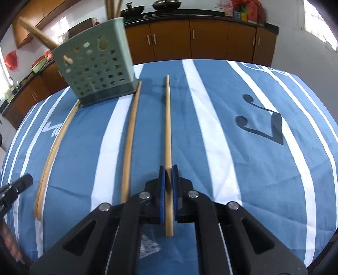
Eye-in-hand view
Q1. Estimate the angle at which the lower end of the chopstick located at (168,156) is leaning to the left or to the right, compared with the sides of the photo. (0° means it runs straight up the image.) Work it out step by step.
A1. Ends: lower (169,236); upper (167,74)
Result: 1° to the right

